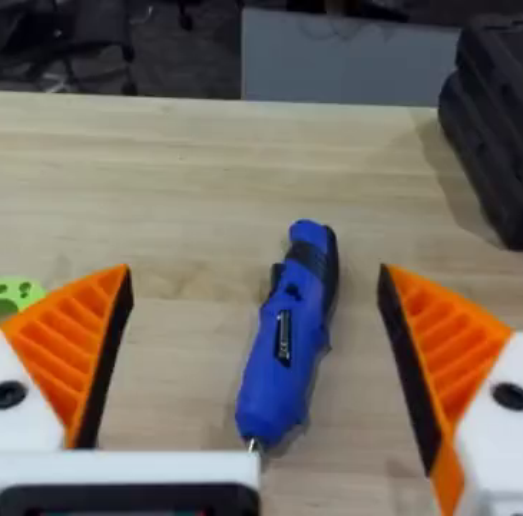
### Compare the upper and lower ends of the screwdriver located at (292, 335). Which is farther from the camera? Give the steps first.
Ends: lower (257, 452); upper (324, 224)
Axis, upper to lower (right, down, forward): [-0.27, 0.71, -0.65]
Result: Upper.

